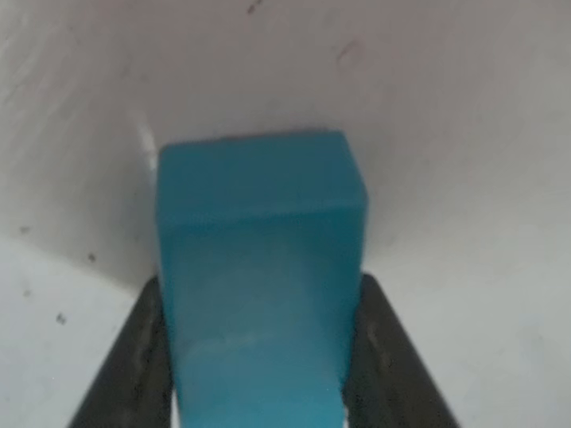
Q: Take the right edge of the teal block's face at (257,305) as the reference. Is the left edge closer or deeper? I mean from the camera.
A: Closer
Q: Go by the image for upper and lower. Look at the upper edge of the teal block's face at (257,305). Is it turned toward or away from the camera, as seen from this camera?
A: Toward the camera
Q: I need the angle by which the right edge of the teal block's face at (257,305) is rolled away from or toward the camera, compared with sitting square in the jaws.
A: Away from the camera by 5 deg
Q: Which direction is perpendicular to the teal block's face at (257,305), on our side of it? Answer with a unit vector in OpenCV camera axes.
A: [0.19, 0.68, -0.71]
